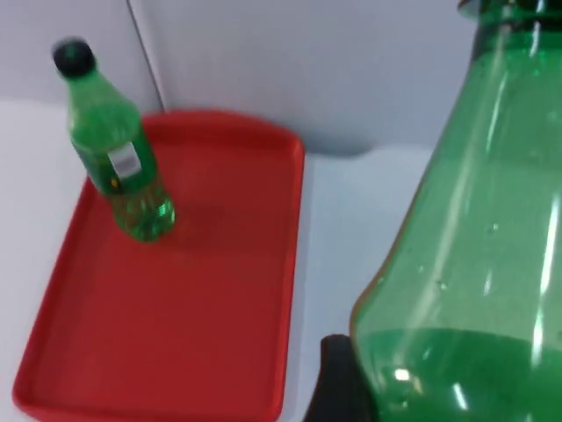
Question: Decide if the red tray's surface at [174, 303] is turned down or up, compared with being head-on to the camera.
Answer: up

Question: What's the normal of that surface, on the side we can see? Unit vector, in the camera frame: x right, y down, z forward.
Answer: [-0.05, -0.59, -0.81]

